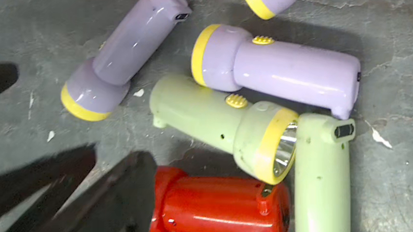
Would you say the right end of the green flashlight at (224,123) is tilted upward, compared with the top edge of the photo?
No.
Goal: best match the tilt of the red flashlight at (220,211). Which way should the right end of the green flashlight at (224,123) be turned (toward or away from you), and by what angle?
Turn it away from me by 3°.
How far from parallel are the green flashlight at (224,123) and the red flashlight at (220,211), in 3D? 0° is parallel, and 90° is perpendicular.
18°.
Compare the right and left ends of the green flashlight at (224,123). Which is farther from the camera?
Left.
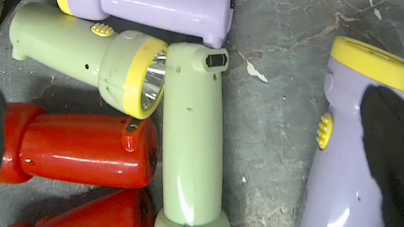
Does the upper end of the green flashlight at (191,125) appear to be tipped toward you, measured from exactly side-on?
Yes.
